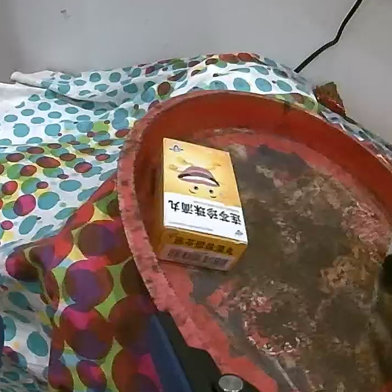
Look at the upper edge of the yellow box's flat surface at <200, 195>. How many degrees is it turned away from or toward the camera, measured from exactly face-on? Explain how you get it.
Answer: Normal (right, down, forward): x=0.31, y=-0.70, z=-0.64
Result: Away by 48 degrees.
